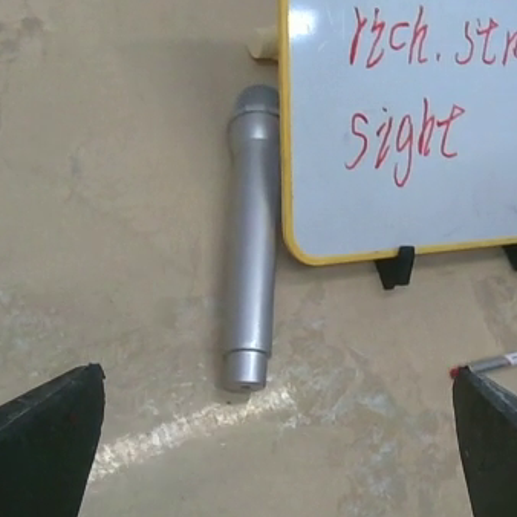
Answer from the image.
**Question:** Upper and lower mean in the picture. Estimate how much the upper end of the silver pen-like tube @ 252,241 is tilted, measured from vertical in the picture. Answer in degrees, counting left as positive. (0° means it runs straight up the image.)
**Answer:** -2

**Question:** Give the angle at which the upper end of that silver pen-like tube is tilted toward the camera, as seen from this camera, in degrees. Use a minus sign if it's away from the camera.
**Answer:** -29

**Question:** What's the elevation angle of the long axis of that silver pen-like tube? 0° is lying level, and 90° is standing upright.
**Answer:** 4°

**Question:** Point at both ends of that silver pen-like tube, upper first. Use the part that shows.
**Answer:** 258,85 and 247,392

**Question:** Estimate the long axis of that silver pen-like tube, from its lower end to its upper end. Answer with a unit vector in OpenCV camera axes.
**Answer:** x=0.03, y=-0.90, z=0.43

